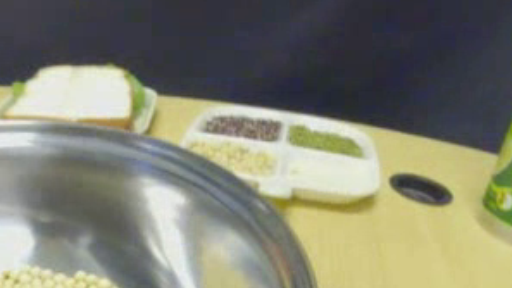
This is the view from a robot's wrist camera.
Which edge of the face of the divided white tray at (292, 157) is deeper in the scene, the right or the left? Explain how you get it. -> Normal (right, down, forward): (0.12, -0.91, -0.39)
Result: Right
